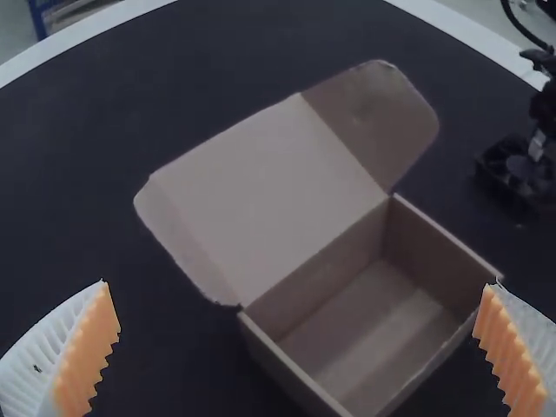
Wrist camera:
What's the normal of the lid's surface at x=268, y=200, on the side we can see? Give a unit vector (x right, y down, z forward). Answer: [0.21, -0.33, -0.92]
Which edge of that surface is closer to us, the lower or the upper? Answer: Lower
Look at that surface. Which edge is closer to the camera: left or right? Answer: Left
